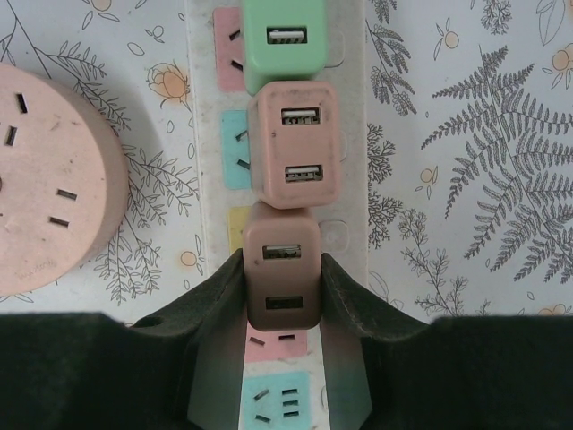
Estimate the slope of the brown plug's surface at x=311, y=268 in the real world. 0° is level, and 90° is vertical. 7 deg
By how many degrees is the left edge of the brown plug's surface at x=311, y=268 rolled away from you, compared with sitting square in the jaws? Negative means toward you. 0
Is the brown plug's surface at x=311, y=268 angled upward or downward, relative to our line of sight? Down
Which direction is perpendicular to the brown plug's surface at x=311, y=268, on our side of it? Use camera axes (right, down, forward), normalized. x=-0.01, y=0.16, z=-0.99
